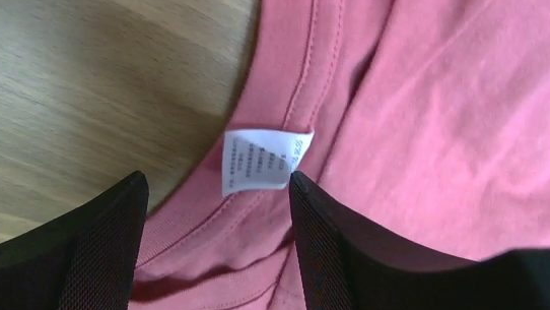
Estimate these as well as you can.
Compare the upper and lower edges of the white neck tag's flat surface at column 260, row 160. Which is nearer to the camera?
Upper.
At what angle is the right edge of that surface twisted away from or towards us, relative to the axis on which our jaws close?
9° away.
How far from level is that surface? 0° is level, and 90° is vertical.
5°.
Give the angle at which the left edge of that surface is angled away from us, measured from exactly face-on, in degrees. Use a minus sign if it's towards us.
-14
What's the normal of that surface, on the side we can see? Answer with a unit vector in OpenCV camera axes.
(0.24, 0.45, -0.86)
